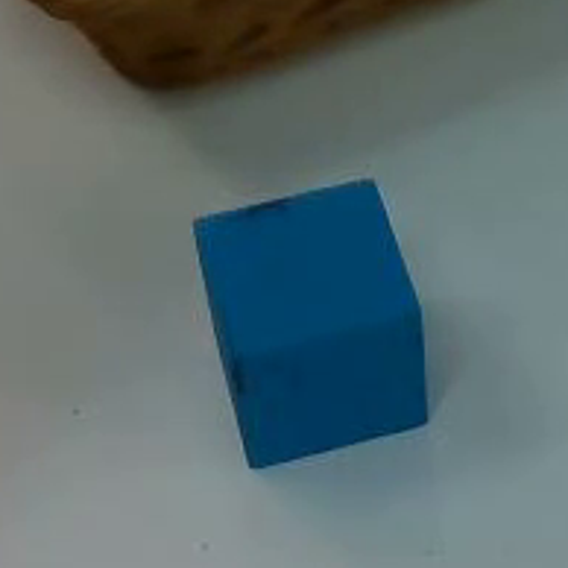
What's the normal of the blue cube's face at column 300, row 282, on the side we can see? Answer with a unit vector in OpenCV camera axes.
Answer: (-0.09, -0.65, -0.75)
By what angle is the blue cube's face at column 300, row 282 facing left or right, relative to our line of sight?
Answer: left by 7 degrees
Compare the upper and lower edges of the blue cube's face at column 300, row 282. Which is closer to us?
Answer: the lower edge
